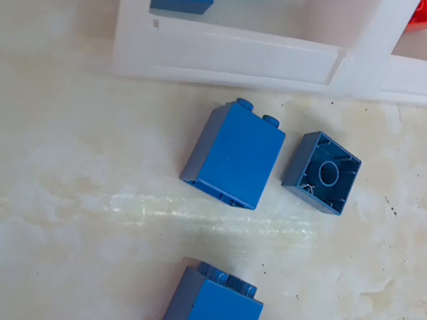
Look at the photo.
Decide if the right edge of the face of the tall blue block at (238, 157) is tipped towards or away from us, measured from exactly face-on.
Away from us.
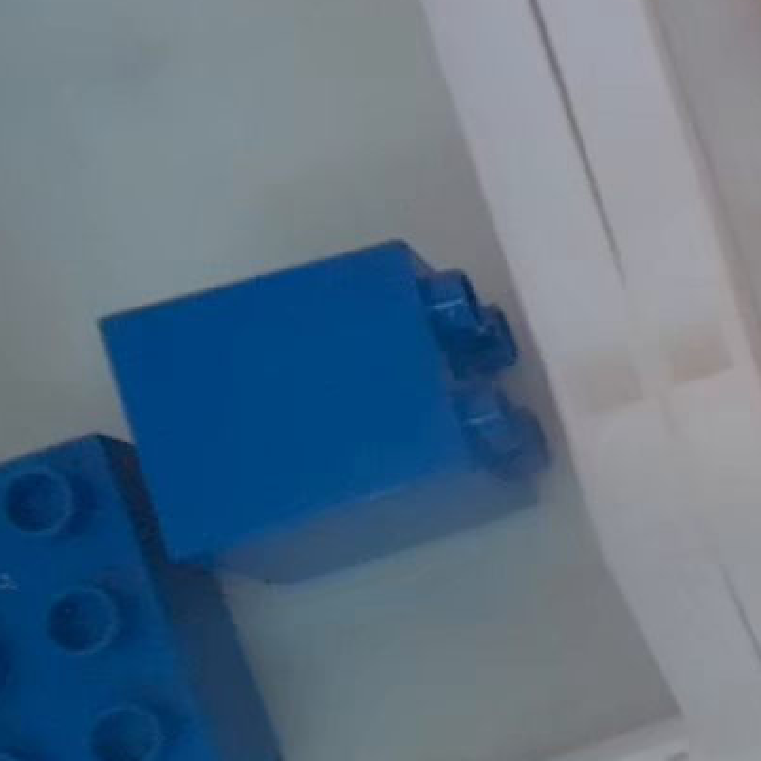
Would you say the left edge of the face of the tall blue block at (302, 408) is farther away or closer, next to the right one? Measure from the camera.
Farther away.
